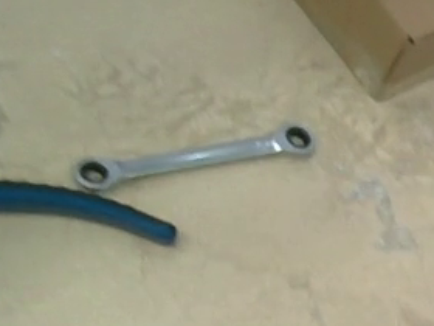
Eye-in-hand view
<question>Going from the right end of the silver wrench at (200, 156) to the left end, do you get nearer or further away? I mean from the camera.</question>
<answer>Nearer.</answer>
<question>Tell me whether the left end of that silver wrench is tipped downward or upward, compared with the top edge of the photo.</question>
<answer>Down.</answer>
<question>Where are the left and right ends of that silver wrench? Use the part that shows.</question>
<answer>(75, 179) and (313, 136)</answer>
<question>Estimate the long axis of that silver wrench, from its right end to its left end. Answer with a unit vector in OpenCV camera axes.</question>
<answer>[-0.92, 0.23, -0.32]</answer>
